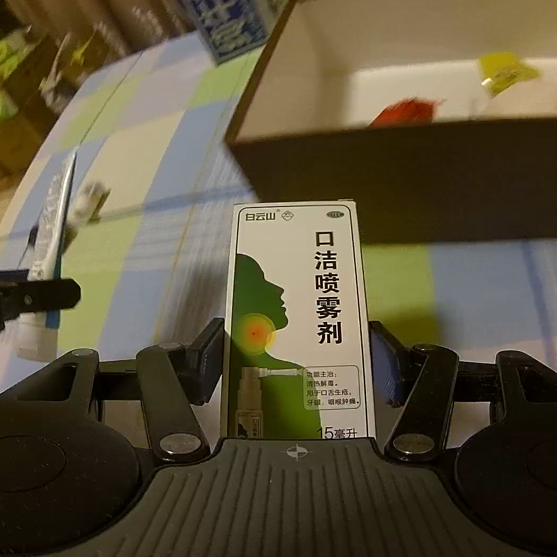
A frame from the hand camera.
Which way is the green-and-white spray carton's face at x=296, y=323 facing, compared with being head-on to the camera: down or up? Up
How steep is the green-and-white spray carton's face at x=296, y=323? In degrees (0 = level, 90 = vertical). 17°
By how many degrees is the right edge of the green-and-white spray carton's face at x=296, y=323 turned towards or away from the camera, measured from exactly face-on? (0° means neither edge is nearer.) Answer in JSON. {"direction": "towards", "degrees": 2}
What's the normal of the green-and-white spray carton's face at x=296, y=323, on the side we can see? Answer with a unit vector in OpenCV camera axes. [-0.07, -0.43, -0.90]
